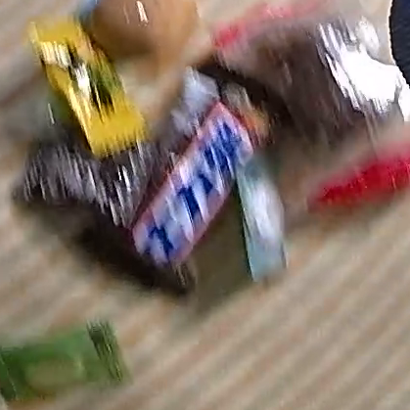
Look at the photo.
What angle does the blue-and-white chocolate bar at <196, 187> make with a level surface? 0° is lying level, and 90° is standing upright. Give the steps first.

Ends: upper <240, 111>; lower <150, 261>
Axis, lower to upper (right, down, forward): (0.48, -0.88, 0.06)
Up: (-0.06, -0.03, -1.00)
Result: 3 degrees

